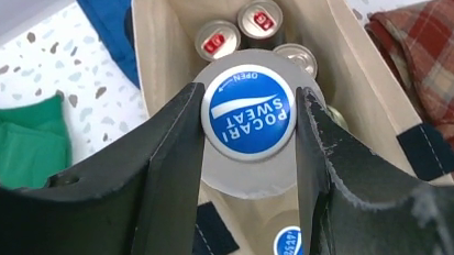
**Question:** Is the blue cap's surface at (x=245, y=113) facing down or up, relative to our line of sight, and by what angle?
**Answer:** Down by 5°.

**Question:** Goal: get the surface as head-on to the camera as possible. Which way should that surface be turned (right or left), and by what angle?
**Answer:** Turn it right by 1°.

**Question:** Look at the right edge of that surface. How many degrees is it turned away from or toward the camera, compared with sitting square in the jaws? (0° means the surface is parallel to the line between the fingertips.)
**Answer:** Away by 2°.

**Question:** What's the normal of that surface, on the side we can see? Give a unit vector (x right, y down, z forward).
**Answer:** x=-0.06, y=0.12, z=-0.99

